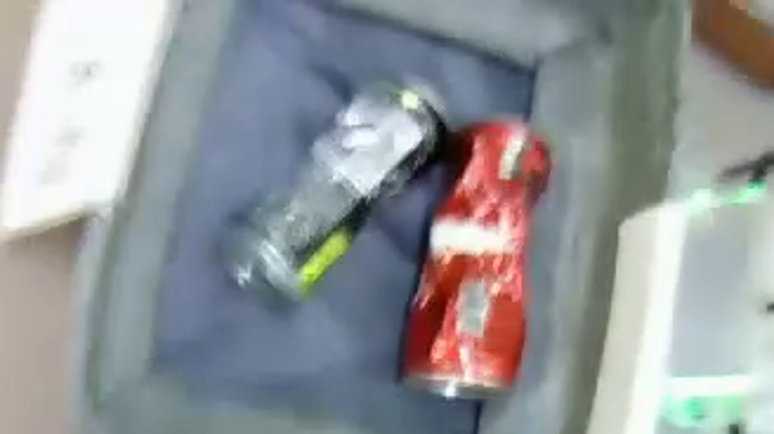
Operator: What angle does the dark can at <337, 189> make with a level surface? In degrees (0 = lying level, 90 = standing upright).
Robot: 1 degree
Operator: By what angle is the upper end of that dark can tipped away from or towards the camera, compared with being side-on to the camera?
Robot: away by 23 degrees
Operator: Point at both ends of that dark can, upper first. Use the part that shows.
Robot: <431, 90> and <246, 290>
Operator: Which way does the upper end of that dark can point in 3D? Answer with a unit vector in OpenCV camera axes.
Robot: (0.60, -0.69, 0.40)
